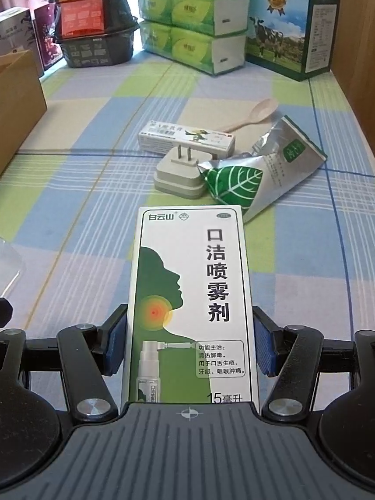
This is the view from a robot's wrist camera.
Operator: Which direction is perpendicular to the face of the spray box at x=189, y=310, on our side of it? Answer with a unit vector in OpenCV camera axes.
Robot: x=-0.05, y=-0.57, z=-0.82
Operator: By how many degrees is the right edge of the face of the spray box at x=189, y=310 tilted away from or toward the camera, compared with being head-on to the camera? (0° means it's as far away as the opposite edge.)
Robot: 3 degrees toward
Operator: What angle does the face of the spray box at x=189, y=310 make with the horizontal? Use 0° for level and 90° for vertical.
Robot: 2 degrees
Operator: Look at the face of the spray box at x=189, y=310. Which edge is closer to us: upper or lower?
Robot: lower
